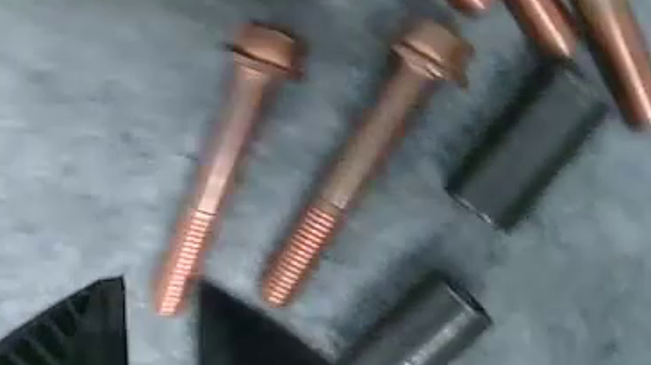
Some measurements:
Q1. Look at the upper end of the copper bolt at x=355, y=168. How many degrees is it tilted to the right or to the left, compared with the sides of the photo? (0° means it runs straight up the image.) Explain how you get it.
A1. Ends: upper x=447, y=28; lower x=268, y=301
Result: 33 deg right

